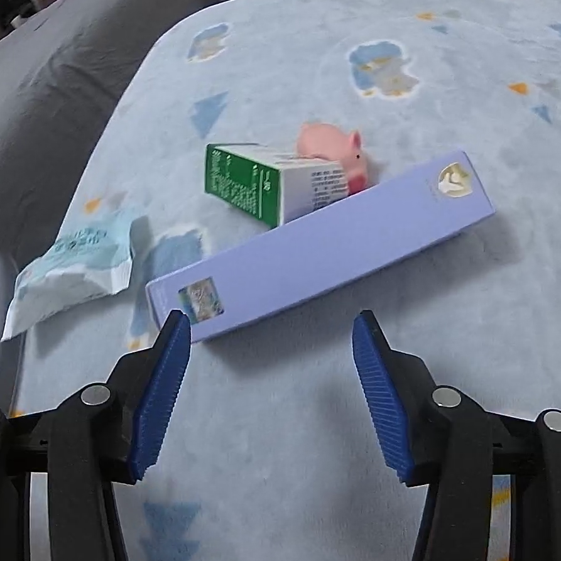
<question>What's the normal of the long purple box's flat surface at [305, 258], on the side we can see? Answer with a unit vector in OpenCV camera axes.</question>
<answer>(-0.22, -0.28, -0.93)</answer>
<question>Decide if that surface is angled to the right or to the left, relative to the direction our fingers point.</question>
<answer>To the left</answer>
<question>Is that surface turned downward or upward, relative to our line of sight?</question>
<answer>Upward</answer>
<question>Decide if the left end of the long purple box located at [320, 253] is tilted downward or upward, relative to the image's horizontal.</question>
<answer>Downward</answer>
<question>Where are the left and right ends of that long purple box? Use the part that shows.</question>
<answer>[156, 322] and [481, 179]</answer>
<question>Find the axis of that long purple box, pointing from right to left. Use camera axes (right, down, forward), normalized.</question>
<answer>(-0.91, 0.39, 0.10)</answer>
